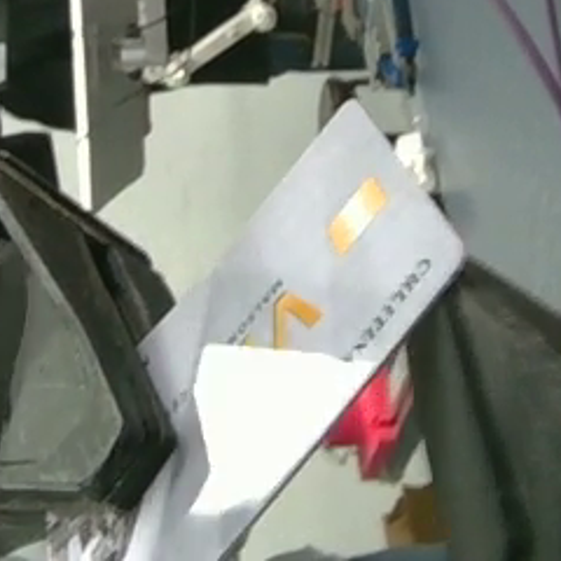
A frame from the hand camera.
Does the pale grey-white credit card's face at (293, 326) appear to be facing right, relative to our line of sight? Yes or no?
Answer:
no
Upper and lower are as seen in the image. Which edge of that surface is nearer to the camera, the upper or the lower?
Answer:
lower
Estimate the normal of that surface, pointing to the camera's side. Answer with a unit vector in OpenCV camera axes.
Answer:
[-0.70, -0.41, -0.59]
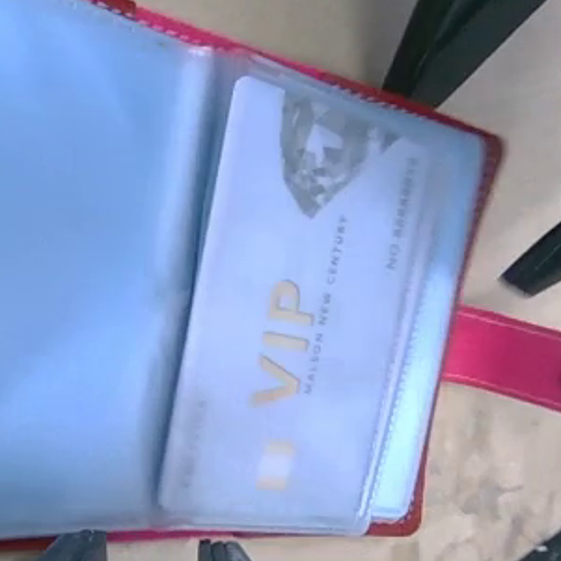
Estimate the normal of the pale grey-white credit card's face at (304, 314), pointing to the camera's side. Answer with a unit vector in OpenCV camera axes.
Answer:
[0.60, 0.03, -0.80]
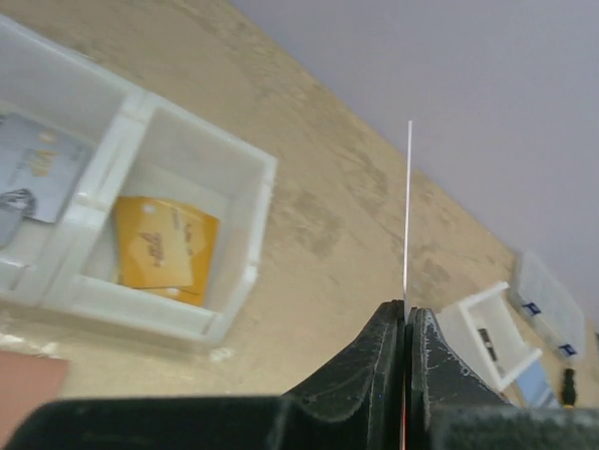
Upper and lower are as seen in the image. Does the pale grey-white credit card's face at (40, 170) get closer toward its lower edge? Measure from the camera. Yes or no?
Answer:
yes
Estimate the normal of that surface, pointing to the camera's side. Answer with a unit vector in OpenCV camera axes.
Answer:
[0.52, -0.46, -0.72]
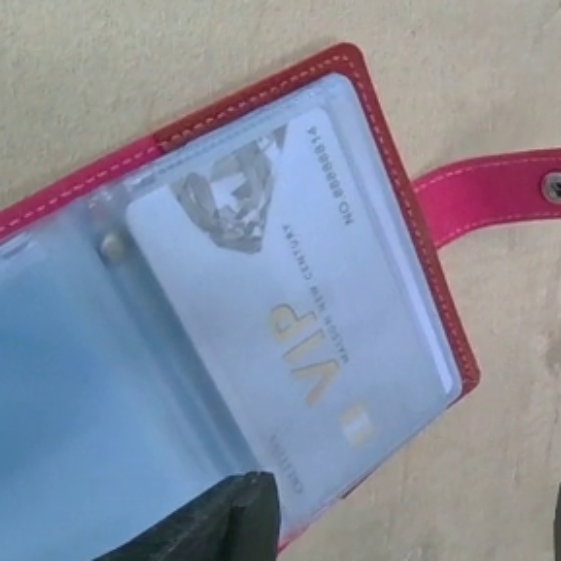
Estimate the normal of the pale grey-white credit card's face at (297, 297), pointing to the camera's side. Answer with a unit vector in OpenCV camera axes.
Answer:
[0.50, 0.09, -0.86]
